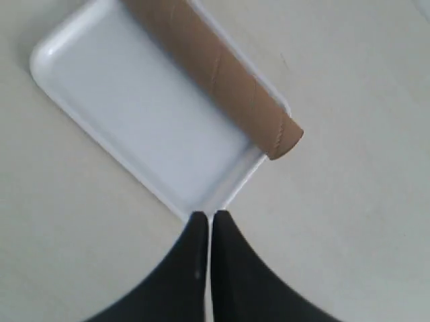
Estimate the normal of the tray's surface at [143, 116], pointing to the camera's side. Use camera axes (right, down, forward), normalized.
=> [0.30, -0.03, -0.95]
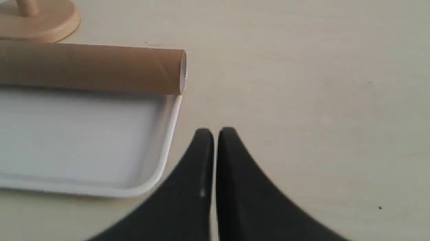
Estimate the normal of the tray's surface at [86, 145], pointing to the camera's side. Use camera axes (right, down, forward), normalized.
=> [0.05, -0.69, -0.72]
